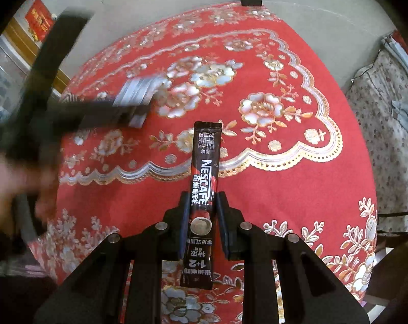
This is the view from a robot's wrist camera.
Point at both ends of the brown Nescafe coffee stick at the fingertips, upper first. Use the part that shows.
(207, 122) and (196, 289)
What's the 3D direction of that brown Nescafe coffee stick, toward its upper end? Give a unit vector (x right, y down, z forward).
(0.06, -0.89, 0.44)
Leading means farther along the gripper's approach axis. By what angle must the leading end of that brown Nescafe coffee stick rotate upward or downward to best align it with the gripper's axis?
turn it 48 degrees downward
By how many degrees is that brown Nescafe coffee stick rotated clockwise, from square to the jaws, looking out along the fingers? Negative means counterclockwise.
5
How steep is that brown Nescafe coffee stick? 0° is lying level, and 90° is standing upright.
7 degrees
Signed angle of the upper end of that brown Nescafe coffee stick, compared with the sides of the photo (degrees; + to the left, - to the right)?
-4
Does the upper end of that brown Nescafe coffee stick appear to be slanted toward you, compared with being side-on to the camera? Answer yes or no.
no
